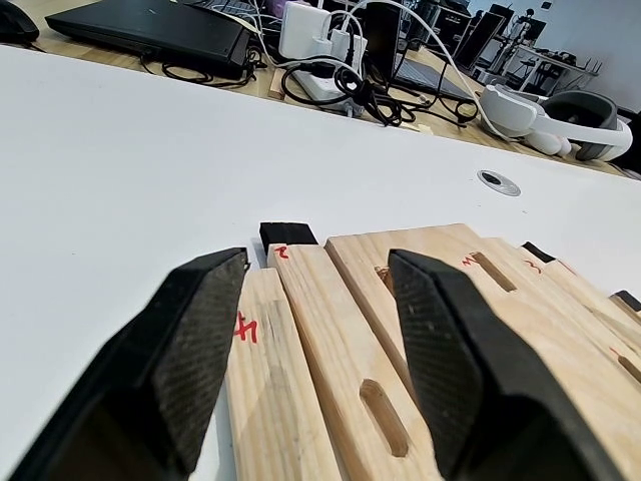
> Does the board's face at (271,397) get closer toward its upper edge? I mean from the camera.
No.
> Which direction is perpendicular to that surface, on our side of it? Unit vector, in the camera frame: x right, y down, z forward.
[0.23, -0.72, -0.66]
